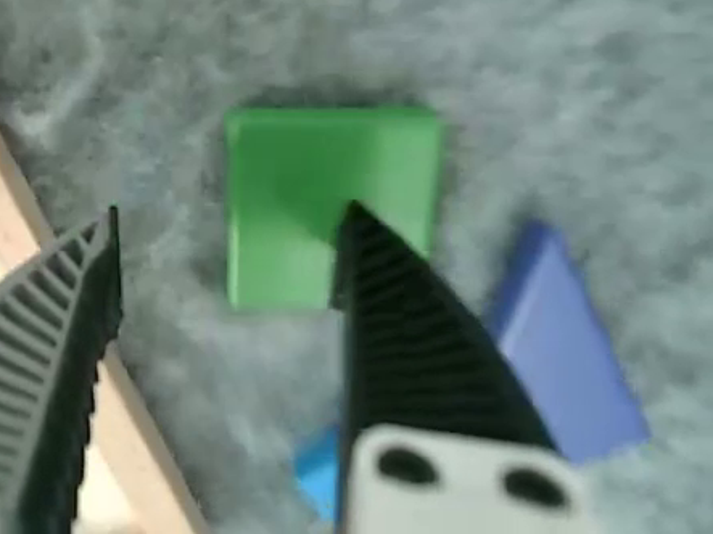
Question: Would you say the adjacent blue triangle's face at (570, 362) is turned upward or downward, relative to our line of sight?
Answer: downward

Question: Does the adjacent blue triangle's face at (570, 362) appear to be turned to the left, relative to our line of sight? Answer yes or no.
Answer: no

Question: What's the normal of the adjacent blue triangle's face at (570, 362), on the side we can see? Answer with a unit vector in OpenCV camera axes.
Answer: x=0.16, y=0.39, z=-0.91

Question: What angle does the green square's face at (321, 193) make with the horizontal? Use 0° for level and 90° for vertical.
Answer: 1°

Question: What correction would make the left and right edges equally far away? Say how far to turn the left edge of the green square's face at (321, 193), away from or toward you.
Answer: turn it 7° away from me

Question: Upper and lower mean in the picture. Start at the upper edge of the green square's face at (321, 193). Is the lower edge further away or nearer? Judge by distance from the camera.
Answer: further away

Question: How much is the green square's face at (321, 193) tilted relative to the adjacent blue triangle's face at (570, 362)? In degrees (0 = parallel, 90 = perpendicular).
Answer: 2°

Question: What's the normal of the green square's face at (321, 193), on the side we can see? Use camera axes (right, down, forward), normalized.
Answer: x=0.16, y=0.42, z=-0.89

